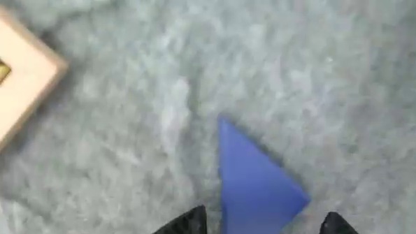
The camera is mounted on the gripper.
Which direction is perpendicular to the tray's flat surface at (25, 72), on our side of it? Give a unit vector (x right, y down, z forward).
[0.05, 0.15, -0.99]
